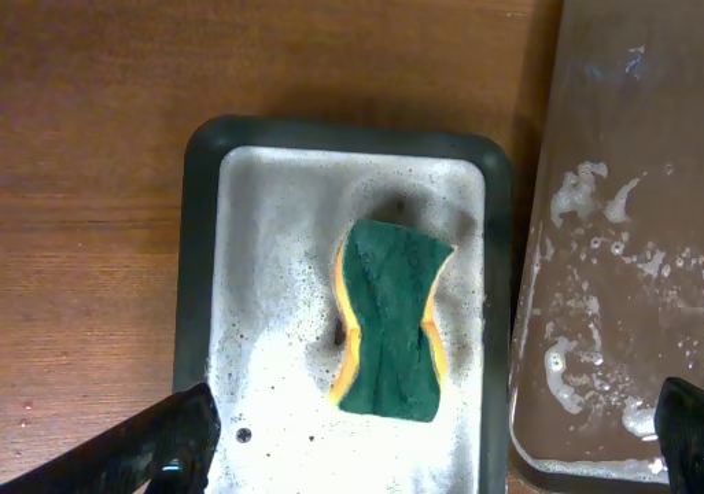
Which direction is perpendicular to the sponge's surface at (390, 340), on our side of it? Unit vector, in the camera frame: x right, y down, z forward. (-0.03, -0.07, -1.00)
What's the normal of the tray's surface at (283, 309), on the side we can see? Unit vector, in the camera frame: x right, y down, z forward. (-0.02, -0.06, -1.00)
